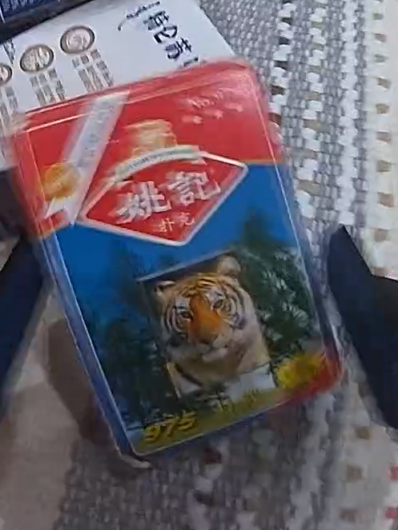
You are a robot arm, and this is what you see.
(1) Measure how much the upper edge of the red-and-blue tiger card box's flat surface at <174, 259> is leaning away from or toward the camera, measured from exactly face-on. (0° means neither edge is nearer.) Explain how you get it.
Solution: Normal (right, down, forward): (0.19, 0.14, -0.97)
Result: toward by 8°
